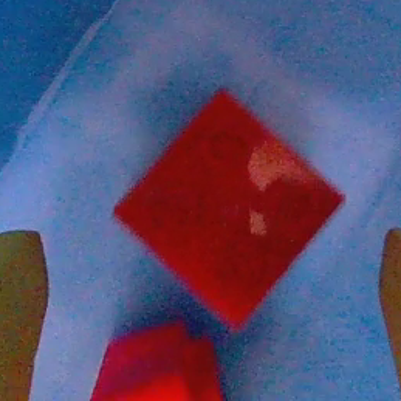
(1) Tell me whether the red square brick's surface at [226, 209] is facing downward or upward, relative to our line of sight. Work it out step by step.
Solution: Normal (right, down, forward): (0.01, 0.15, -0.99)
Result: down
